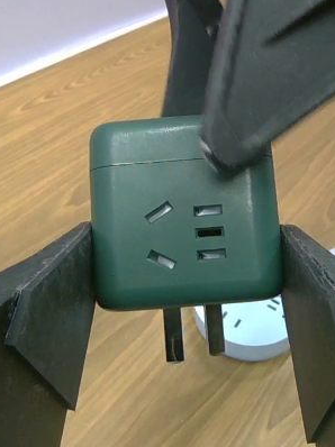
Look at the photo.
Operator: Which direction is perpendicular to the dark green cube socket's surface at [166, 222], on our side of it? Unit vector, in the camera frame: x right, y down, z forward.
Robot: [-0.10, -0.08, -0.99]
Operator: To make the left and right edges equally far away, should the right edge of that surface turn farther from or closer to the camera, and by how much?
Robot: Turn it farther from the camera by 6°.
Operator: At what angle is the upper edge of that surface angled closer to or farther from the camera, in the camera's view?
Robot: Farther by 4°.
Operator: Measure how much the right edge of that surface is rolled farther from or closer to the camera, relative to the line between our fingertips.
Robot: 0°.
